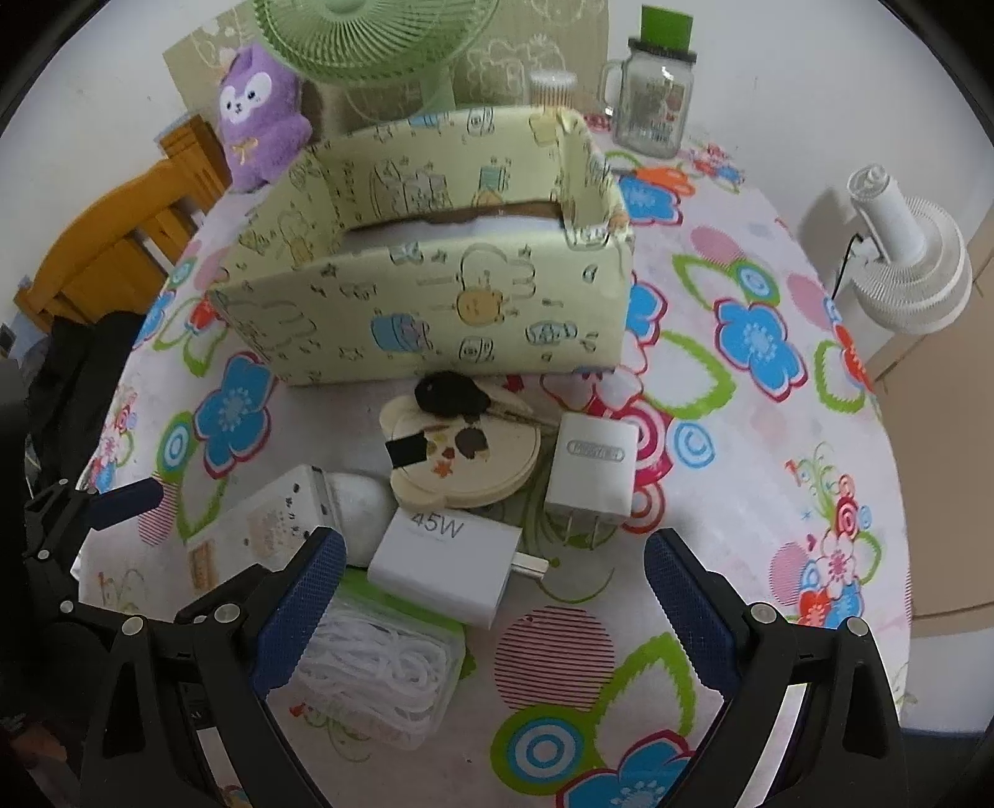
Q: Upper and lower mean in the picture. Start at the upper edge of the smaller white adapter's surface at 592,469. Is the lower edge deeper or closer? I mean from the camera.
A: Closer
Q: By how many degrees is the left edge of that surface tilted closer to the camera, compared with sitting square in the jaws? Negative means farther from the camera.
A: -6
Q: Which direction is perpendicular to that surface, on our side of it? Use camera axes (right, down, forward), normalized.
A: [-0.09, -0.44, -0.89]
